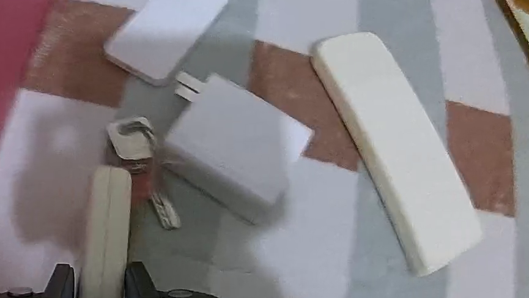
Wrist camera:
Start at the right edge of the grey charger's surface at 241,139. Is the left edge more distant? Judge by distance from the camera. No.
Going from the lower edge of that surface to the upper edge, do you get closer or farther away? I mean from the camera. Farther away.
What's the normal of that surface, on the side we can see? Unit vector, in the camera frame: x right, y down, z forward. x=0.24, y=-0.38, z=-0.89
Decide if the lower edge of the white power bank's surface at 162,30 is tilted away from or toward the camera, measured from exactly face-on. Toward the camera.
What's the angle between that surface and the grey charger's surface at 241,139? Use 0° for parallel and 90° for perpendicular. 5°.
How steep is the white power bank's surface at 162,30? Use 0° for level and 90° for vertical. 2°.
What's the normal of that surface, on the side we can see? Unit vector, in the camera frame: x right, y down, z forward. x=0.30, y=-0.43, z=-0.85
